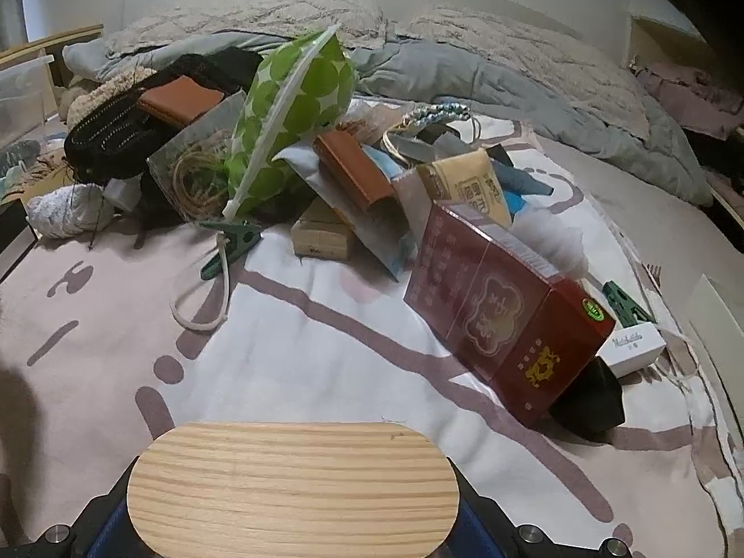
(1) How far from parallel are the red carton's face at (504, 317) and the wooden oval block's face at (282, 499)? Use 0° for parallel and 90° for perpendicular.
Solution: 80 degrees
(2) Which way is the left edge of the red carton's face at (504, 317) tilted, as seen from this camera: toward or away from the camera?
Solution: away from the camera
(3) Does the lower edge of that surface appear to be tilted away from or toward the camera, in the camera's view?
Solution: away from the camera
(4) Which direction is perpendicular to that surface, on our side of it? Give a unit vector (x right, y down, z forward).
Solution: (-0.73, 0.17, -0.66)
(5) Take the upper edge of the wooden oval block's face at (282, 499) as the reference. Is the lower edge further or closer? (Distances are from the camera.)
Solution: closer
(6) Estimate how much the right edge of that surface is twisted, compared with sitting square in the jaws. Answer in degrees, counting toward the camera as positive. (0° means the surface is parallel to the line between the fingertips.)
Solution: 2
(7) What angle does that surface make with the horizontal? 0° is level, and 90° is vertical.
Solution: 1 degree
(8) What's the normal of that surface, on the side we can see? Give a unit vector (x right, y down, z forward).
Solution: (0.13, -0.78, -0.61)
